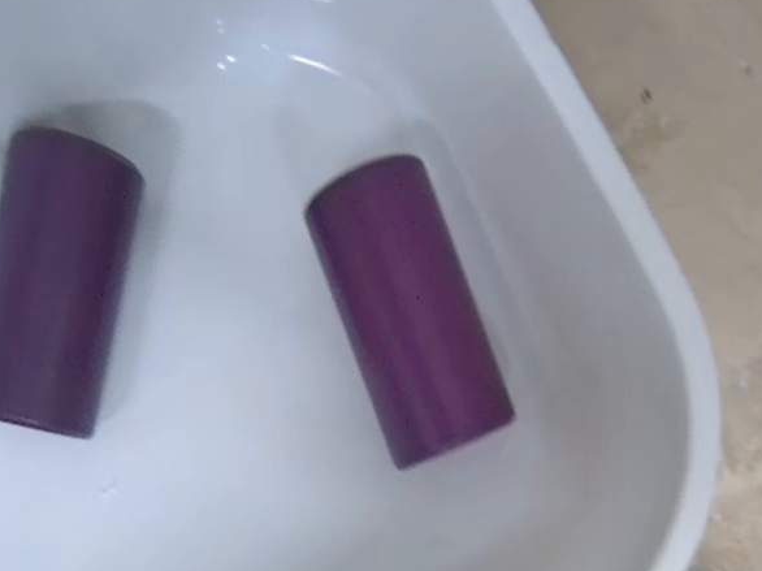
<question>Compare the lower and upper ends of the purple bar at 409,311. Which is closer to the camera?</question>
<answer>lower</answer>
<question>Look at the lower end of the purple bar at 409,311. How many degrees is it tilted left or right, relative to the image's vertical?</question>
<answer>19° right</answer>
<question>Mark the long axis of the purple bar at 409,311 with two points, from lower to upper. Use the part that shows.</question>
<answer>456,447 and 359,166</answer>
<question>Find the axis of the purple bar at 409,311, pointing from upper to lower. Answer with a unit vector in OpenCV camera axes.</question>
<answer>x=0.35, y=0.92, z=-0.21</answer>
